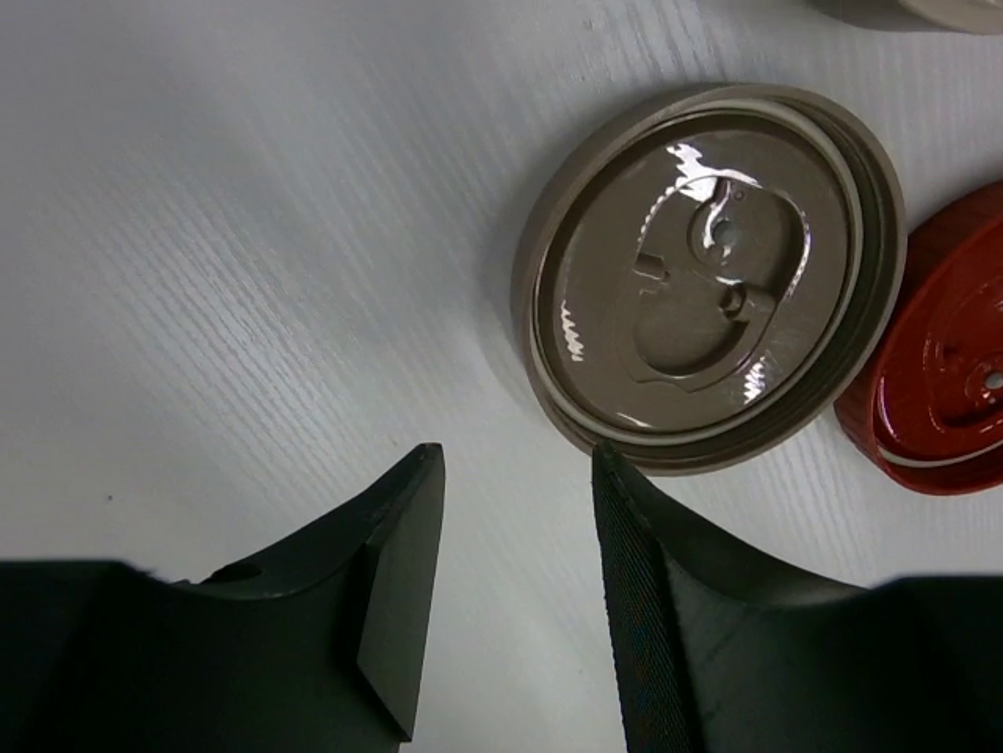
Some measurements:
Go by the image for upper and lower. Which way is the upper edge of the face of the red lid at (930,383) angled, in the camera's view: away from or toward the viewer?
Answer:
Toward the viewer.
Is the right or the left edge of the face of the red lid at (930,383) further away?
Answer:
The right edge.
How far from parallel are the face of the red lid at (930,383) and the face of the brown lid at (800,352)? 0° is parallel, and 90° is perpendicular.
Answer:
6 degrees.
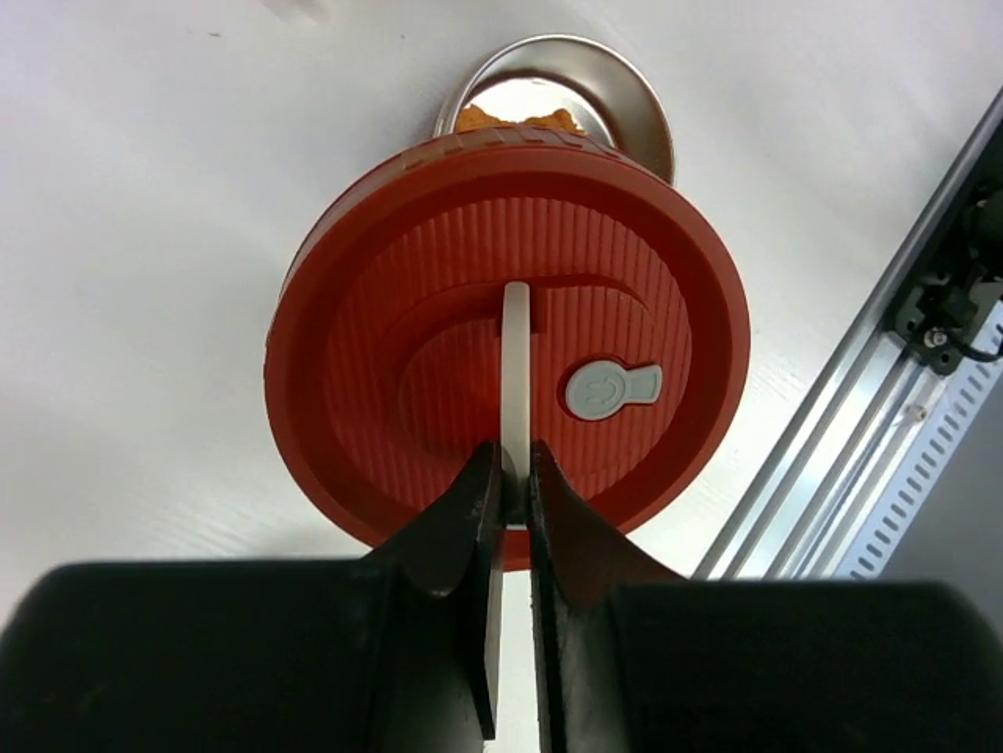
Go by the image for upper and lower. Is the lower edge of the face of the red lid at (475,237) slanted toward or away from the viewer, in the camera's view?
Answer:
Away from the viewer.
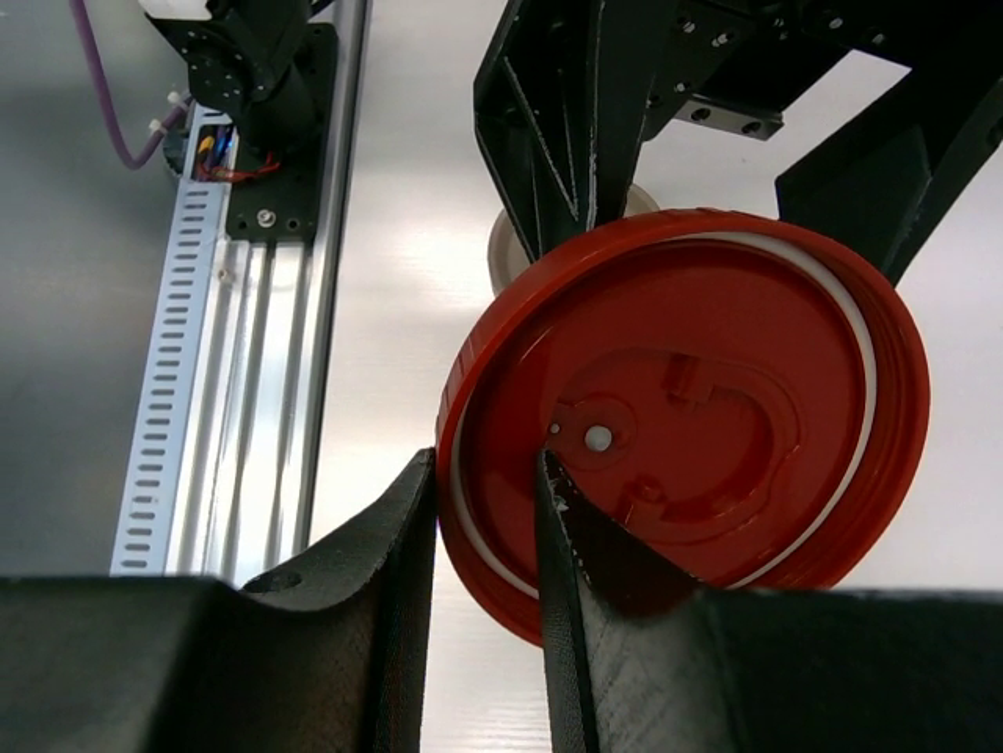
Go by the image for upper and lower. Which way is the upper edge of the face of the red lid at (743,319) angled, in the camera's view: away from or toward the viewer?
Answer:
Toward the viewer.
